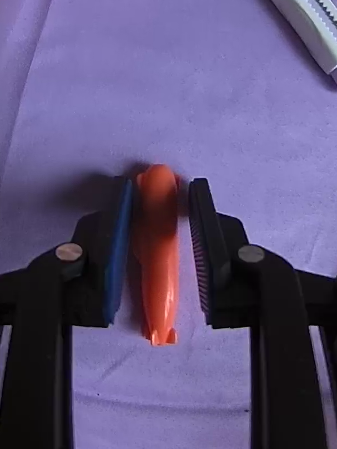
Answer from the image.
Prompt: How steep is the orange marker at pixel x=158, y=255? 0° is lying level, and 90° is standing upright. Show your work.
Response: Ends: lower x=161, y=345; upper x=155, y=164
Axis, upper to lower (right, down, forward): (0.03, 1.00, -0.04)
Up: (0.08, -0.02, -1.00)
Result: 1°.

